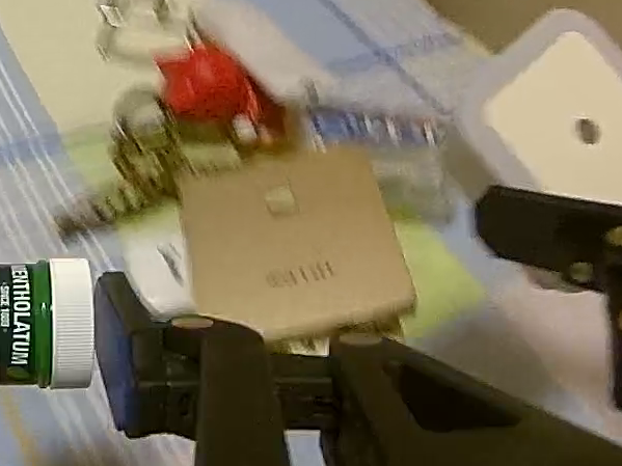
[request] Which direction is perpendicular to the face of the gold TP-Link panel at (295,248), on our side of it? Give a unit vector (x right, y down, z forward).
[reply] [0.03, -0.58, -0.82]
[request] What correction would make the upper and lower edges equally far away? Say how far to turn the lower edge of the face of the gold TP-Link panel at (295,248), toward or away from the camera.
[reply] turn it 34° away from the camera
